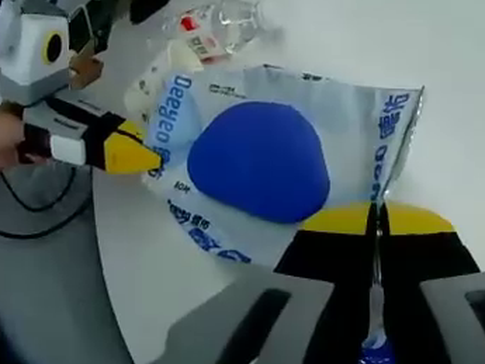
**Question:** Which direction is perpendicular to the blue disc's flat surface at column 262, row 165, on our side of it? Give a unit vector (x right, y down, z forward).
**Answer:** x=-0.67, y=-0.19, z=-0.72

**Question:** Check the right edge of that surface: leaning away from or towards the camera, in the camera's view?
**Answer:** Towards the camera.

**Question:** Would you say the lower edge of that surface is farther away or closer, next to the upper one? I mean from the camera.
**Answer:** Closer.

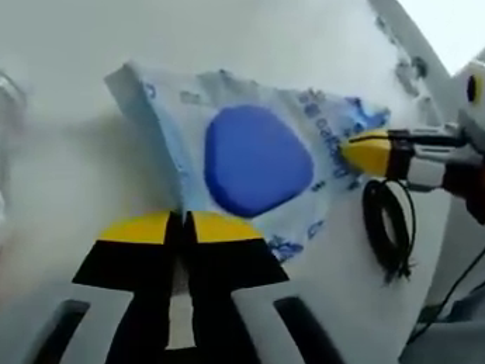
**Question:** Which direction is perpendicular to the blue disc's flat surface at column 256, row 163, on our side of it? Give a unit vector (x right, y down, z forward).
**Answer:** x=0.67, y=-0.26, z=-0.69

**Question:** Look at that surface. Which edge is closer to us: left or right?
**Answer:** The left edge.

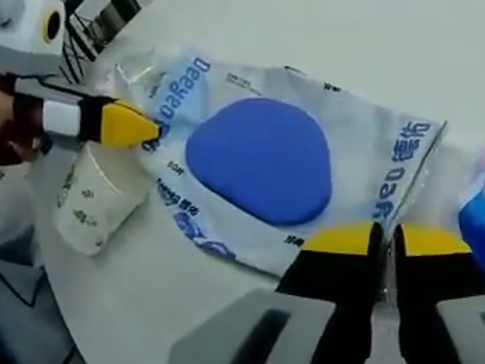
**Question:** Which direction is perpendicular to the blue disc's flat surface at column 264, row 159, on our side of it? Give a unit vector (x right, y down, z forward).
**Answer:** x=-0.53, y=-0.37, z=-0.76

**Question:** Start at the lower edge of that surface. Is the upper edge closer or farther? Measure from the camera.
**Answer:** Farther.

